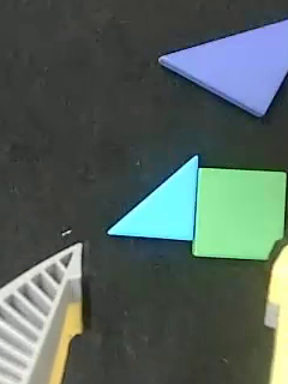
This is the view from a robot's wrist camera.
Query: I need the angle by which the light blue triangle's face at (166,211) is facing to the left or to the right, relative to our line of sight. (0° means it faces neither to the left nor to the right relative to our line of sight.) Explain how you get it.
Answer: Normal (right, down, forward): [0.02, 0.02, -1.00]
Result: right by 4°
